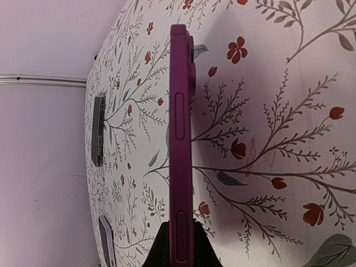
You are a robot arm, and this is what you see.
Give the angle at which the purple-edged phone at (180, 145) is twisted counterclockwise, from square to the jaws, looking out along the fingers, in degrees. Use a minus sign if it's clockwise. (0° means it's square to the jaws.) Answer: -1
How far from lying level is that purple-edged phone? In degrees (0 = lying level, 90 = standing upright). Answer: 7 degrees
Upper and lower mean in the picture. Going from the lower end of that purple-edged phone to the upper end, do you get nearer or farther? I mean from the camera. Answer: farther
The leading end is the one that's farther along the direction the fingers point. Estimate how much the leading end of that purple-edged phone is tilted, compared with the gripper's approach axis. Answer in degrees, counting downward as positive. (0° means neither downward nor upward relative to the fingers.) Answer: -51
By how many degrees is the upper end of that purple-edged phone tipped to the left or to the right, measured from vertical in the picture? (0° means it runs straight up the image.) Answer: 0 degrees
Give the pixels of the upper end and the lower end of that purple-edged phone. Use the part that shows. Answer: (179, 24) and (181, 266)
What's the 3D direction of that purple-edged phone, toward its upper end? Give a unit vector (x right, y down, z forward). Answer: [-0.01, -0.97, 0.23]
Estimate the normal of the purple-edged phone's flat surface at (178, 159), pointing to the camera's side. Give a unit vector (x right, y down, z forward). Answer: [-0.13, -0.22, -0.97]
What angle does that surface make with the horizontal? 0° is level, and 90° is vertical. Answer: 48 degrees
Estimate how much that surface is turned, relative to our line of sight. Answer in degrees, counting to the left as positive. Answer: 7
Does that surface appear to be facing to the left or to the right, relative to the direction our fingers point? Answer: to the left
